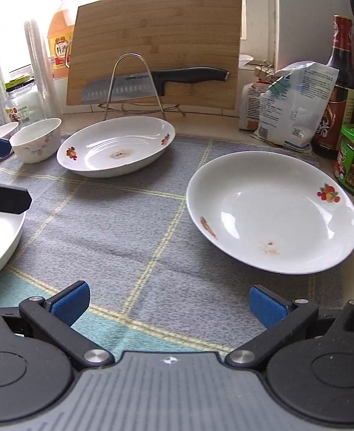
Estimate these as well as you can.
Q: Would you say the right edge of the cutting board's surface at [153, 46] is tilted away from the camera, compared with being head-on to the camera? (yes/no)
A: No.
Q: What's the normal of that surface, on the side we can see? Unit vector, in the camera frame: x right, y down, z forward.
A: x=-0.31, y=0.32, z=-0.89
